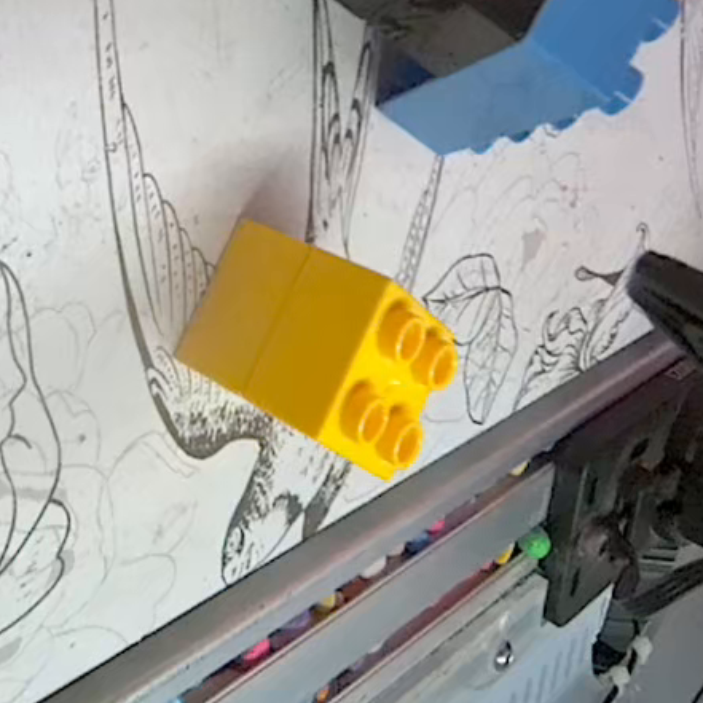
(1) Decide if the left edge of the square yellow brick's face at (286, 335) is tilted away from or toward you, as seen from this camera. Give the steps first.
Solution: Normal (right, down, forward): (-0.47, -0.20, -0.86)
Result: Away.
